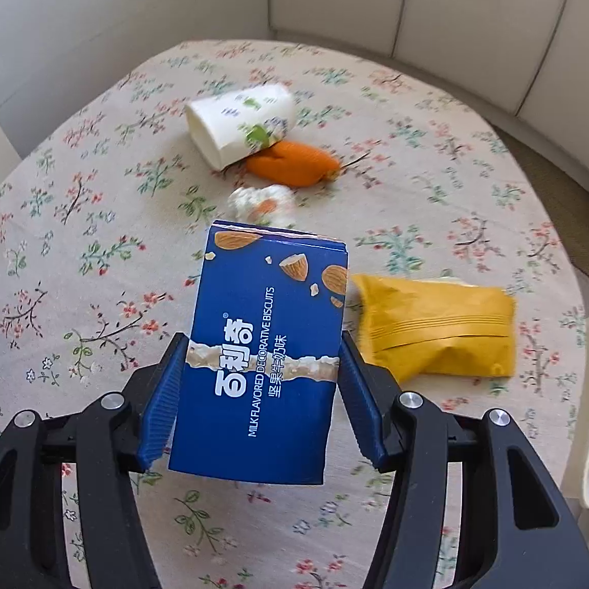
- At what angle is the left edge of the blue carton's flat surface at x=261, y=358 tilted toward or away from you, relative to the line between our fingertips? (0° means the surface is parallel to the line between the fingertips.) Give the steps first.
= Normal (right, down, forward): (0.16, -0.21, -0.96)
Line between the fingertips: (0.99, 0.00, 0.11)
Result: 3 degrees toward me
